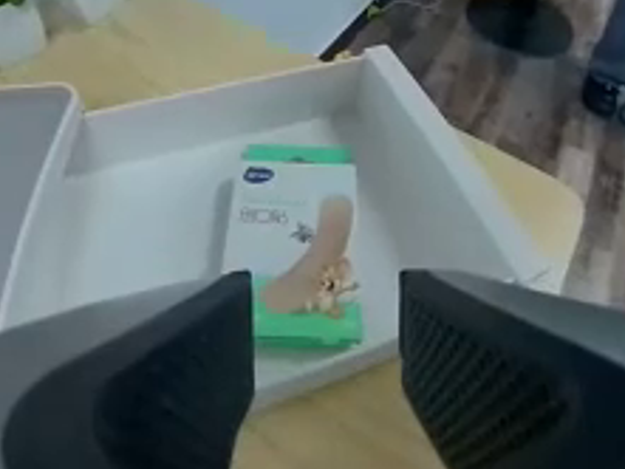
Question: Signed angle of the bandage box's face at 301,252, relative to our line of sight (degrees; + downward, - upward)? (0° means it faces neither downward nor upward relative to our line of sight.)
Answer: -23

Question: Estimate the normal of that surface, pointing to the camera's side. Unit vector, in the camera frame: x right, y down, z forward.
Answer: [0.01, -0.43, -0.90]

